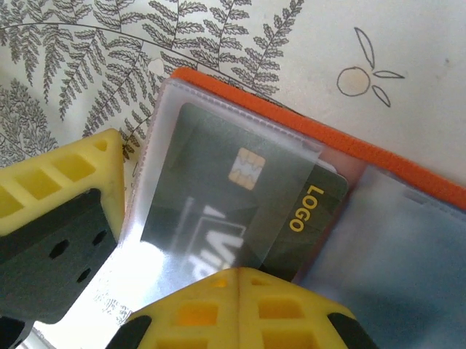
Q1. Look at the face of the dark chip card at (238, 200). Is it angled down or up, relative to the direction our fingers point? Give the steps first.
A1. Normal (right, down, forward): [-0.42, 0.17, -0.89]
Fingers: [0.00, -0.42, 0.91]
Result: Up.

